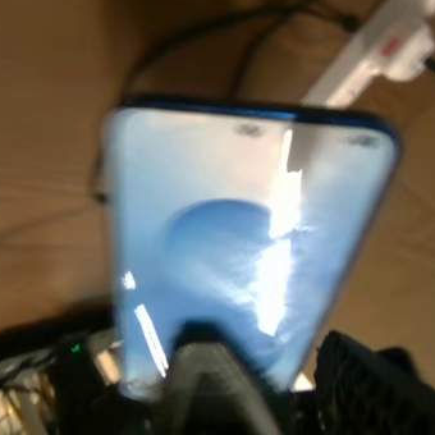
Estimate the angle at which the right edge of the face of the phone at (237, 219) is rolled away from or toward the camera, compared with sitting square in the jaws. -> toward by 11 deg
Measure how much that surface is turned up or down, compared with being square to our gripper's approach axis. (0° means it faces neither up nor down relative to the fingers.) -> down by 11 deg
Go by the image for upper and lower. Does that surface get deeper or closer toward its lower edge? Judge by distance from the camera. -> deeper
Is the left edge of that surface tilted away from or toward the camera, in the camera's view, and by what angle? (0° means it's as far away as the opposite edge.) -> away by 3 deg
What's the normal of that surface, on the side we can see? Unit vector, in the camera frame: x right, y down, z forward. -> (-0.07, 0.62, -0.78)
